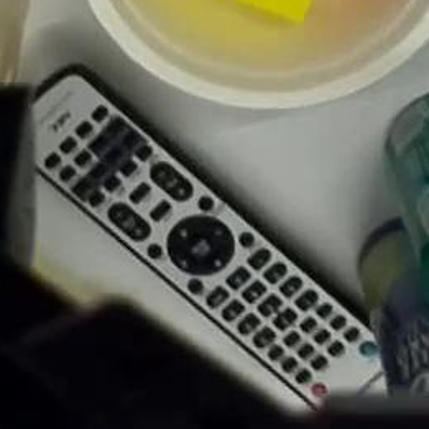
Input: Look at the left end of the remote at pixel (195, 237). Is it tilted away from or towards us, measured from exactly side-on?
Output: Towards.
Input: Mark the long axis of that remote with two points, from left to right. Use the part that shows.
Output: (34, 93) and (365, 391)
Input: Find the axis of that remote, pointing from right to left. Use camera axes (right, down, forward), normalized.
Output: [-0.70, -0.63, -0.33]
